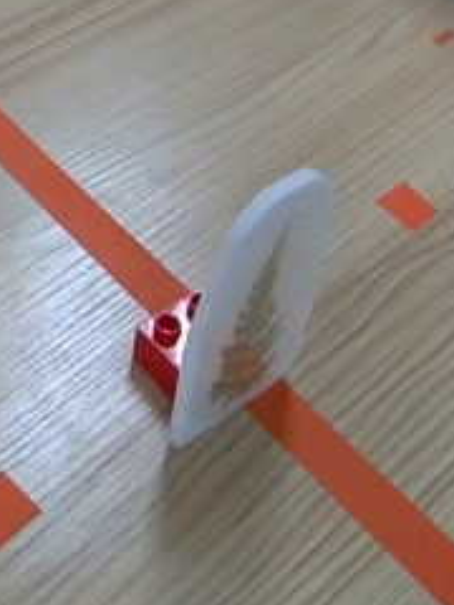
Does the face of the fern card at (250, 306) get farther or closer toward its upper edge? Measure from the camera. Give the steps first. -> Normal (right, down, forward): [0.69, 0.62, -0.37]
Result: closer
